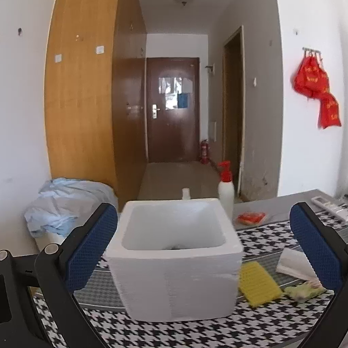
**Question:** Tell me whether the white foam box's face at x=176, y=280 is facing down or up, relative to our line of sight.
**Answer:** Down

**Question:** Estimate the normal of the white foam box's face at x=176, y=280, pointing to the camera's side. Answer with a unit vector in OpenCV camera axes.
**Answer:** (0.00, 0.31, -0.95)

